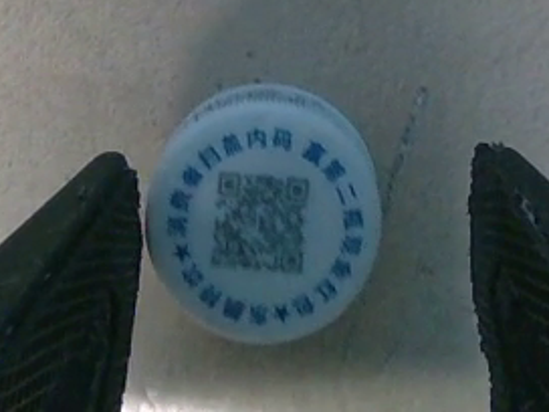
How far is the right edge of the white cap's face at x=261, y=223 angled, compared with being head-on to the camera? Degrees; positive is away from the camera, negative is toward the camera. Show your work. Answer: Normal (right, down, forward): x=-0.02, y=0.27, z=-0.96
Result: -2
